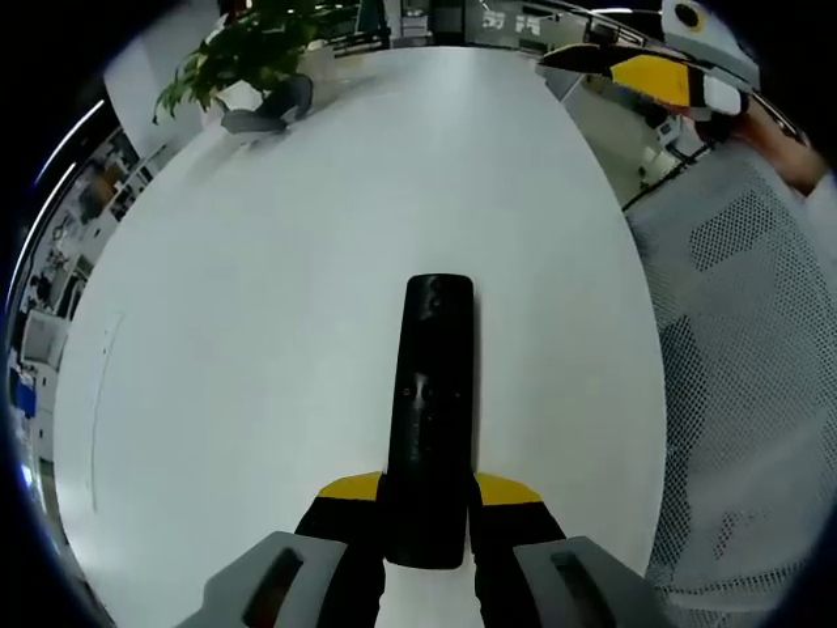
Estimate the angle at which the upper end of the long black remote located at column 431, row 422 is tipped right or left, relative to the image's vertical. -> 6 deg right
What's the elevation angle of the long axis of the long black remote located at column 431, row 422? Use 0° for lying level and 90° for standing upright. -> 0 deg
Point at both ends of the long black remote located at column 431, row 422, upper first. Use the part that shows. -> column 446, row 274 and column 414, row 567
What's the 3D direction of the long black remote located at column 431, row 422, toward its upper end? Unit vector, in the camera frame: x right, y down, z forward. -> [0.12, -0.89, 0.44]
